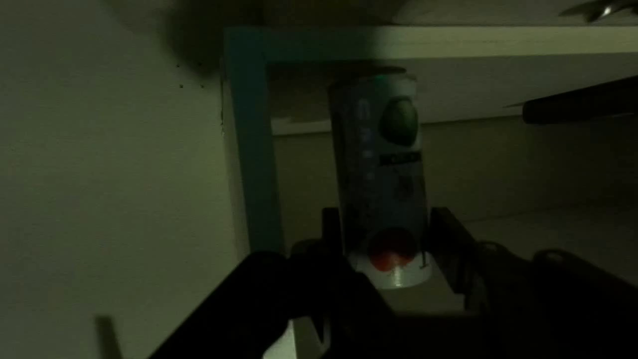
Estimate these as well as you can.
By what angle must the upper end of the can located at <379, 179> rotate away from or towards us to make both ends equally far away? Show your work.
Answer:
Ends: upper <368, 70>; lower <391, 288>
Axis, lower to upper (right, down, forward): x=-0.11, y=-0.99, z=-0.04
Result: Turn it 4° away from us.
